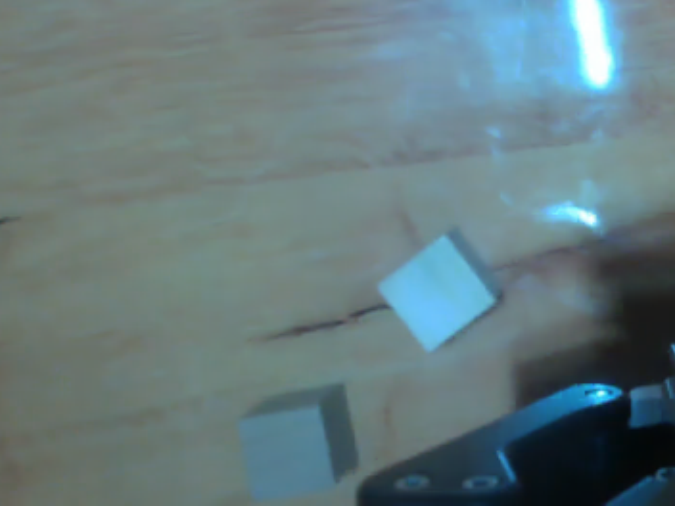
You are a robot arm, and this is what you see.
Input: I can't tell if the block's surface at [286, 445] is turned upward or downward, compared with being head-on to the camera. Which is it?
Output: Down.
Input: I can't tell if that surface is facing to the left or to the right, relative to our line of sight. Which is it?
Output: Left.
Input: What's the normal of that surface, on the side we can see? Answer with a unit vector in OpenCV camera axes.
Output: [-0.27, 0.10, -0.96]
